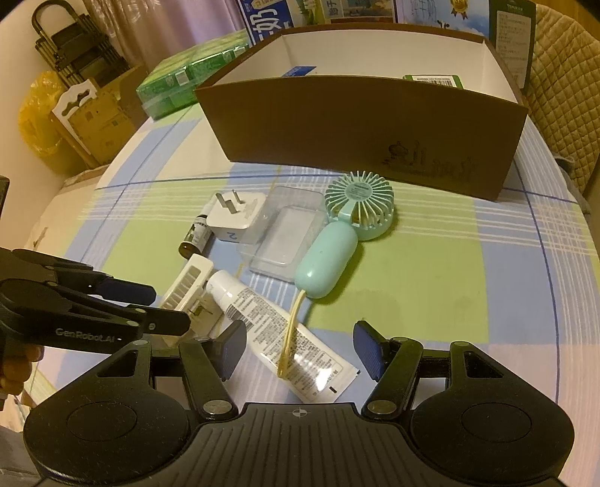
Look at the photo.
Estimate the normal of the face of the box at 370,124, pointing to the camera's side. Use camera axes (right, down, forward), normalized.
[-0.37, 0.82, -0.44]

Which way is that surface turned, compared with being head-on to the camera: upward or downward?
downward

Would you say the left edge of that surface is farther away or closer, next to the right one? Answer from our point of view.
farther away

